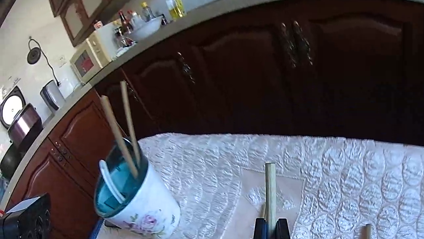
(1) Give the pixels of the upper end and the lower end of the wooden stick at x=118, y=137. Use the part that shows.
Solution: x=103, y=95 and x=137, y=177
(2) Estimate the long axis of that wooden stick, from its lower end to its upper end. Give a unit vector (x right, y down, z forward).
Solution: (-0.07, -0.82, -0.57)
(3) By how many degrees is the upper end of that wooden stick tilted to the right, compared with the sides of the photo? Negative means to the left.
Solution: -23
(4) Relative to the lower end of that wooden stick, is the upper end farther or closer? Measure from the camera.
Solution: Closer.
